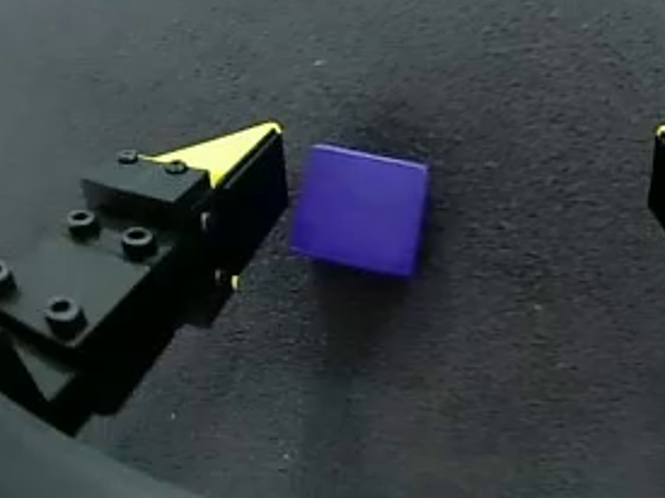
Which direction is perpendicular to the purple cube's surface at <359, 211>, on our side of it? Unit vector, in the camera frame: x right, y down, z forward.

(-0.16, -0.04, -0.99)

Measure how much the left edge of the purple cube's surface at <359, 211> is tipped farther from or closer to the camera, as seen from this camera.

6 degrees farther from the camera

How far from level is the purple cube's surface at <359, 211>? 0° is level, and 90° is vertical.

1 degree

